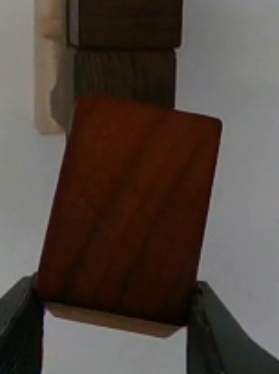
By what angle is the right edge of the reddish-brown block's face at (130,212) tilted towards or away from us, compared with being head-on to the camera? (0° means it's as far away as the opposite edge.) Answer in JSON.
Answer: {"direction": "away", "degrees": 4}
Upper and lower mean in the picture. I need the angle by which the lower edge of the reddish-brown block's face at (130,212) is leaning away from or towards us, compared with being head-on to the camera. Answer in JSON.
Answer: {"direction": "towards", "degrees": 7}
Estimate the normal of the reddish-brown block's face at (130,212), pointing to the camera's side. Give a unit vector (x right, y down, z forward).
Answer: [0.08, -0.16, -0.98]
